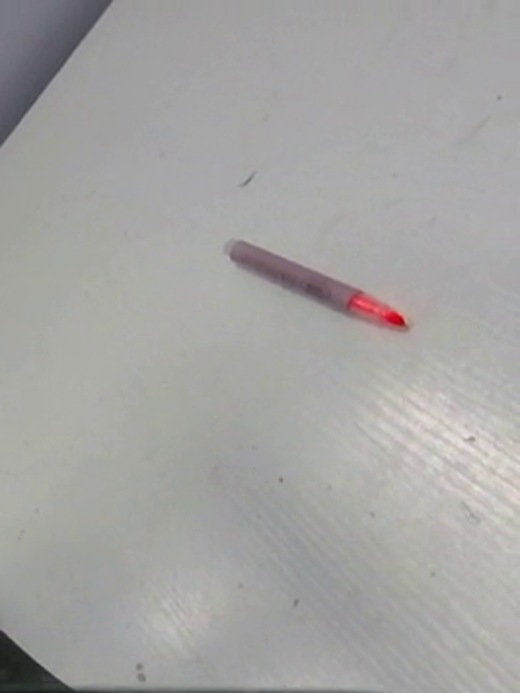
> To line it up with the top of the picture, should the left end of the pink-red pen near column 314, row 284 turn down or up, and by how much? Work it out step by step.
Ends: left column 226, row 246; right column 408, row 325
Result: turn it down by 23°
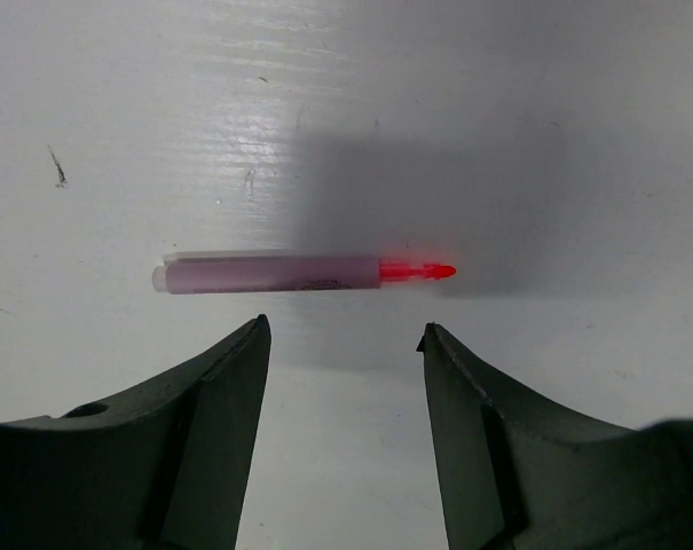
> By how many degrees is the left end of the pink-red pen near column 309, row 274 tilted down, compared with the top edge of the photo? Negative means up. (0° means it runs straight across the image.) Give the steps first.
Ends: left column 152, row 277; right column 455, row 271
Result: 1
